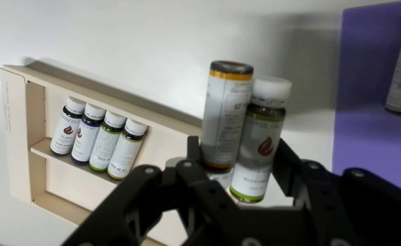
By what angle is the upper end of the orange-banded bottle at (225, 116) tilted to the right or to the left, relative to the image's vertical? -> Right by 10°
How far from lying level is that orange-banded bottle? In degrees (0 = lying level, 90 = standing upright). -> 4°
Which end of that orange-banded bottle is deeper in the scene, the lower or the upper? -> Lower
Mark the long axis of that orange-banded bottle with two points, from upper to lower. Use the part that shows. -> (235, 61) and (215, 170)
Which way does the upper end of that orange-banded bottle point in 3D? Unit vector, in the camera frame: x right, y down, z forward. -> x=0.14, y=-0.94, z=-0.31
